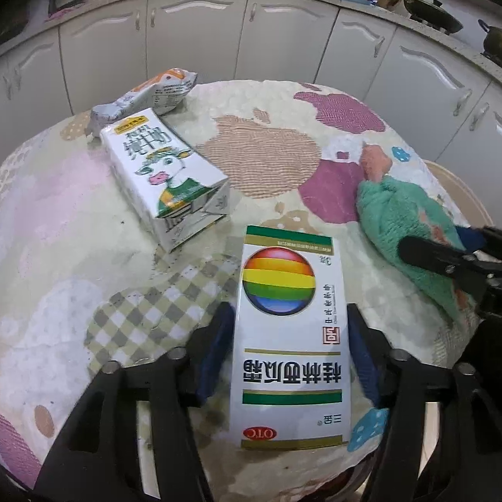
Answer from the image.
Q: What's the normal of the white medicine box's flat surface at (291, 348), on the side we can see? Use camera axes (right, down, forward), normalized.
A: [0.09, -0.47, -0.88]
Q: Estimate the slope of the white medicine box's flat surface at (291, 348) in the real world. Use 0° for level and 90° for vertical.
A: 1°.
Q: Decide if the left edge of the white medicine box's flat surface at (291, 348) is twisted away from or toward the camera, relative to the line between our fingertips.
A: Toward.
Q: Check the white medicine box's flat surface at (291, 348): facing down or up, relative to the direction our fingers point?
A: Up.
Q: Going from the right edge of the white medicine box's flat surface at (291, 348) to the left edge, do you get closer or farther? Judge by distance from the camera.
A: Closer.
